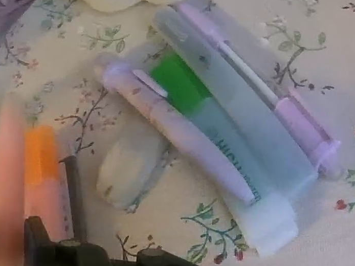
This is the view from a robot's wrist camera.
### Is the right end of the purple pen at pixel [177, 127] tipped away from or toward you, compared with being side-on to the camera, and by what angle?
Toward me by 33°

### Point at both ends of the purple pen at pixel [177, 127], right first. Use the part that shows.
[250, 203] and [98, 56]

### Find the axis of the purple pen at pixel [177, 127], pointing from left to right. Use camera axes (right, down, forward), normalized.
[0.63, 0.59, -0.50]

